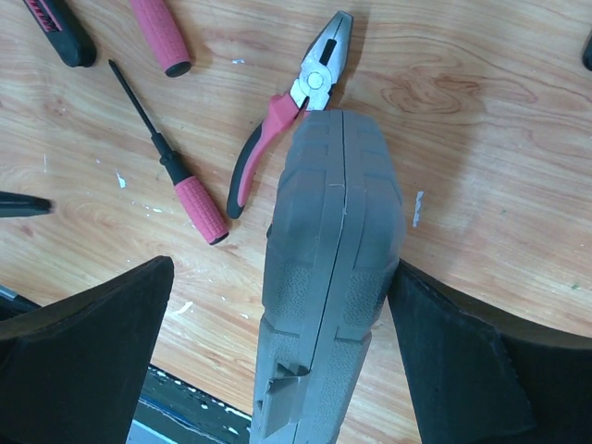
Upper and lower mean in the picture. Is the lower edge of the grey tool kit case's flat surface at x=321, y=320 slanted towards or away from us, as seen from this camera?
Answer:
away from us
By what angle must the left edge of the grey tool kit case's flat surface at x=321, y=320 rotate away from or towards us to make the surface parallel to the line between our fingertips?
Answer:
turn it 1 degree towards us
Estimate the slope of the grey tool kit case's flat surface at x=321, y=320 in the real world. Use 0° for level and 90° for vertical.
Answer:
19 degrees
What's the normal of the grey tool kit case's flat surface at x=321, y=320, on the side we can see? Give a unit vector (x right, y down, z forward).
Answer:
x=-0.01, y=0.40, z=-0.92
